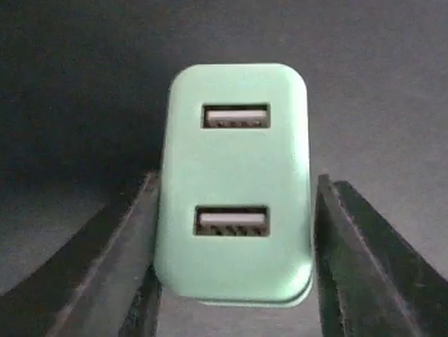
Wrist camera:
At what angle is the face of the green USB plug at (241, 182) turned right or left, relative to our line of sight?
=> 2 degrees left
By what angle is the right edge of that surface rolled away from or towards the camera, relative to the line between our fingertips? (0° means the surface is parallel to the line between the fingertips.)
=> 2 degrees towards the camera
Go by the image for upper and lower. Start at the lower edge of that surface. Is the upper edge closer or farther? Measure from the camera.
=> farther
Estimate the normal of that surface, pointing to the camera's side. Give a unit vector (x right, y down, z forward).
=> [-0.07, -0.24, -0.97]
